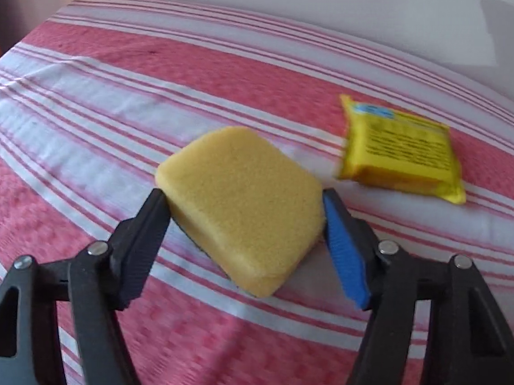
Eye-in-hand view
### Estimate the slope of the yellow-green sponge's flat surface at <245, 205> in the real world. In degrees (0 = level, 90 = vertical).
6 deg.

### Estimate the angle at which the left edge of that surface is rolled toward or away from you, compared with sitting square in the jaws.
6 deg toward.

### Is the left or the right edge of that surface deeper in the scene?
Right.

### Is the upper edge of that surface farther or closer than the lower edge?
Farther.

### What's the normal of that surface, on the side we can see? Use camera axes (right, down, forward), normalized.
x=0.16, y=-0.44, z=-0.88

